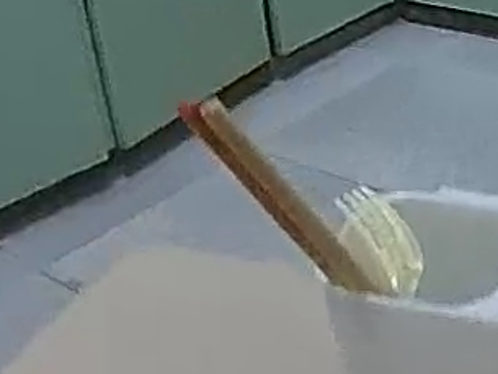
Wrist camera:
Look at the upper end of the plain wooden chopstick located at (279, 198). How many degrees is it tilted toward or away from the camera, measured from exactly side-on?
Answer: 38° toward the camera
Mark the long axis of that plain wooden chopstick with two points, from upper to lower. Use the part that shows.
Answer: (189, 96) and (370, 298)
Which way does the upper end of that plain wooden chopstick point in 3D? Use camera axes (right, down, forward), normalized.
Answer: [-0.55, -0.60, -0.58]
